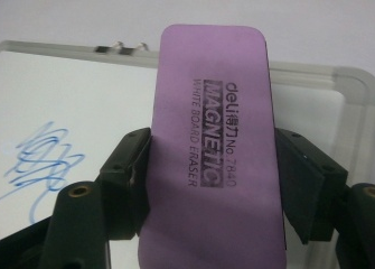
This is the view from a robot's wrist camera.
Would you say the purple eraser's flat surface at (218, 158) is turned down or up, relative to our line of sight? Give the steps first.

Normal (right, down, forward): [-0.07, -0.32, -0.94]
Result: up

